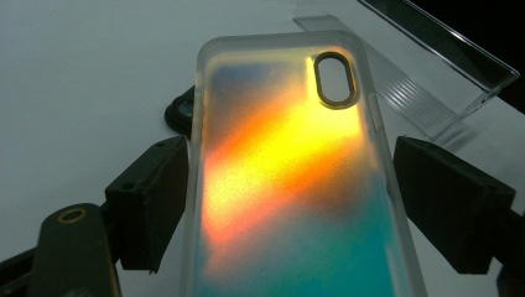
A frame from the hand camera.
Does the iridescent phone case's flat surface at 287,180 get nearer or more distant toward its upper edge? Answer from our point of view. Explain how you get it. Normal (right, down, forward): (-0.07, -0.40, -0.91)
Result: more distant
